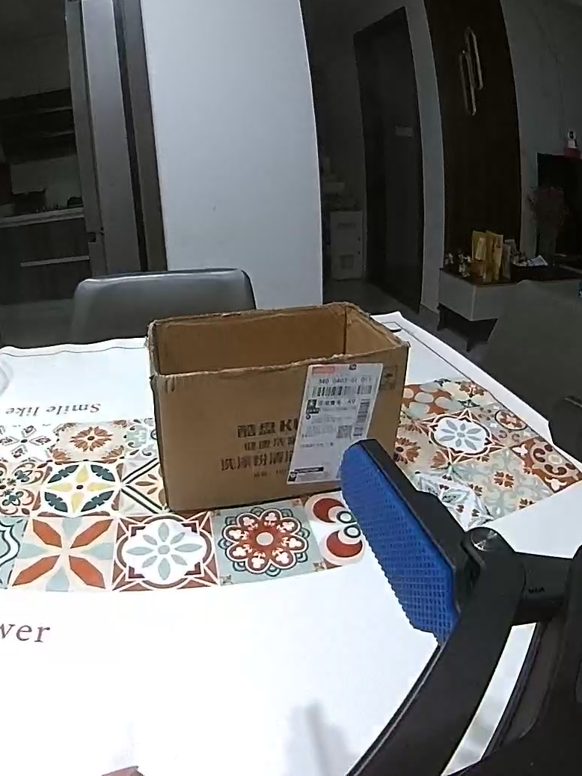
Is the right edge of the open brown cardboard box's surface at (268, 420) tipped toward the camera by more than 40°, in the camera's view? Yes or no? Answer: no
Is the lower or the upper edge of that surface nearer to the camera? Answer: upper
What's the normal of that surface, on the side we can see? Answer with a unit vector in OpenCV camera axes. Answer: (0.28, 0.46, -0.84)
